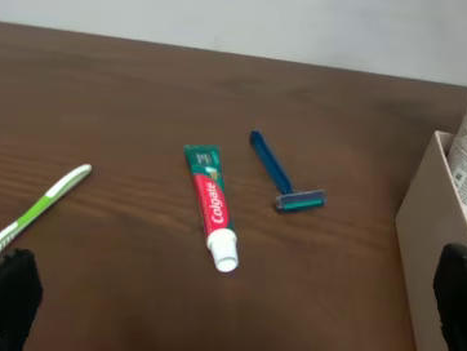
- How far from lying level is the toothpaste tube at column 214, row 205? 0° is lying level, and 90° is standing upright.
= 0 degrees
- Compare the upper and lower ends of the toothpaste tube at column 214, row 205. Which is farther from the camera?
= upper
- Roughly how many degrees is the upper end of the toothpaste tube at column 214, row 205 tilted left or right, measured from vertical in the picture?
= left by 12 degrees
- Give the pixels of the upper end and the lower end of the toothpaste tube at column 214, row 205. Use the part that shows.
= column 200, row 143 and column 228, row 271
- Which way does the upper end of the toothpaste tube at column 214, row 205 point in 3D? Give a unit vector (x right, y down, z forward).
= x=-0.19, y=-0.64, z=0.74
